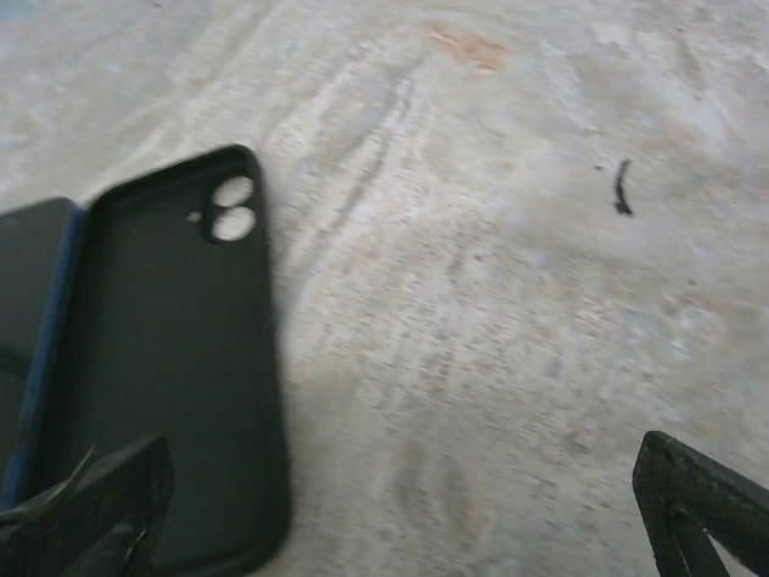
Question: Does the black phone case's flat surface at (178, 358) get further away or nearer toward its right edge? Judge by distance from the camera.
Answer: nearer

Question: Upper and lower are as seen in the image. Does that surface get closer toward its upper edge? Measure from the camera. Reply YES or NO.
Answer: NO

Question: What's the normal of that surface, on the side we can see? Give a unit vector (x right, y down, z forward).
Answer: [-0.19, -0.54, -0.82]

